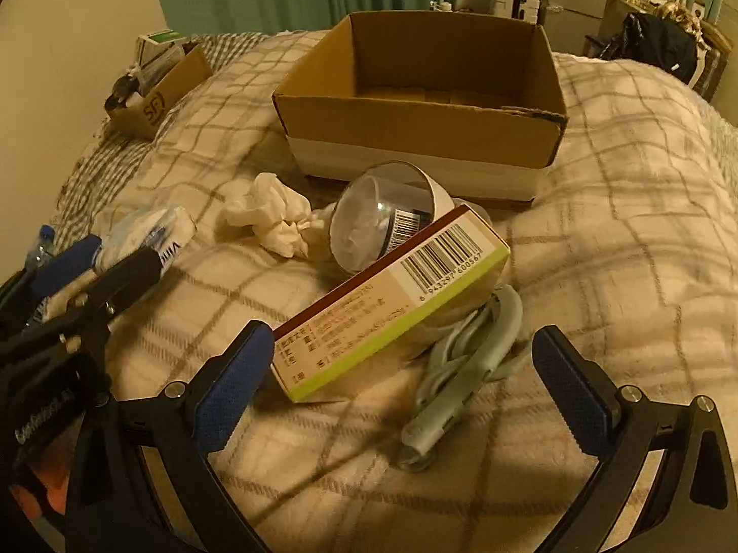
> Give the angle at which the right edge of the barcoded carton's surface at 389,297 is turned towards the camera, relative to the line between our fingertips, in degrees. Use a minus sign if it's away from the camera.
7
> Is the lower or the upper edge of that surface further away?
Upper
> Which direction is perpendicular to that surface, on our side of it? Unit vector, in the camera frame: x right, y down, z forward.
x=-0.22, y=-0.41, z=-0.89
